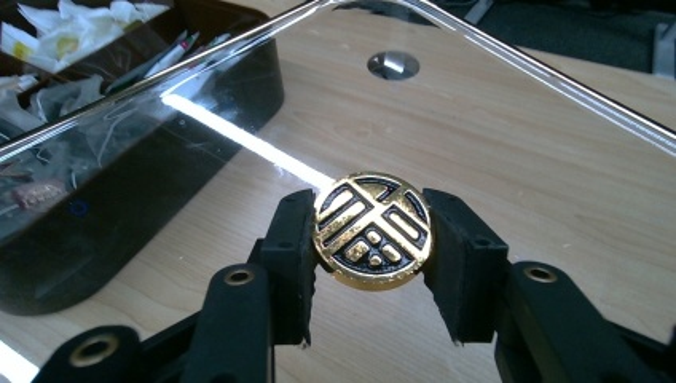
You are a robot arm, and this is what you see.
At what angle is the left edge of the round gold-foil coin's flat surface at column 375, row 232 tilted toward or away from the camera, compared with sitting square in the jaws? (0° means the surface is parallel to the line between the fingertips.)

4 deg away from the camera

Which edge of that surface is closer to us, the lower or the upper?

the lower edge

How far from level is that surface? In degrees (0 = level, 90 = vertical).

6 deg

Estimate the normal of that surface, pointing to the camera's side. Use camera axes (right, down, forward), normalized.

(-0.07, -0.51, -0.86)

